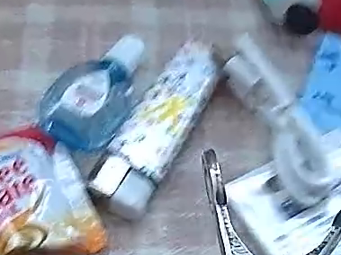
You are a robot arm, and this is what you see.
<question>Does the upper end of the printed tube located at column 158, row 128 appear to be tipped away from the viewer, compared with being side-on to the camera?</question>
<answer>yes</answer>
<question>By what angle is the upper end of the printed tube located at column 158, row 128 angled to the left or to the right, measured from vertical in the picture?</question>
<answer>31° to the right</answer>
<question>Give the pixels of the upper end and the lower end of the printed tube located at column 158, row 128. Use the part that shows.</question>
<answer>column 209, row 46 and column 108, row 211</answer>
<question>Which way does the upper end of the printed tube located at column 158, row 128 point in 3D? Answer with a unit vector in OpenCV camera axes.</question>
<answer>x=0.43, y=-0.72, z=0.55</answer>
